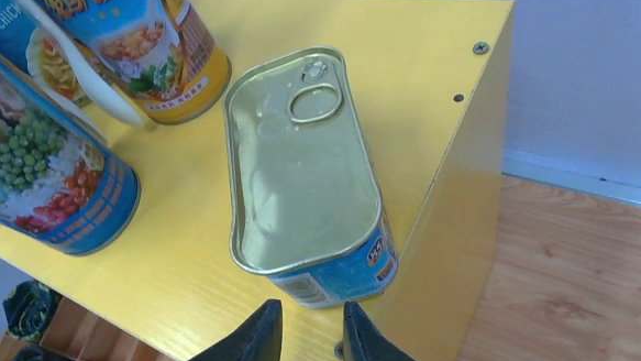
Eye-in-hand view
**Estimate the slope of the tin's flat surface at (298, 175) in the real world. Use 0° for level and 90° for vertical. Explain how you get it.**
Normal (right, down, forward): (-0.33, -0.54, -0.77)
Up: (-0.32, -0.54, -0.78)
Result: 1 deg.

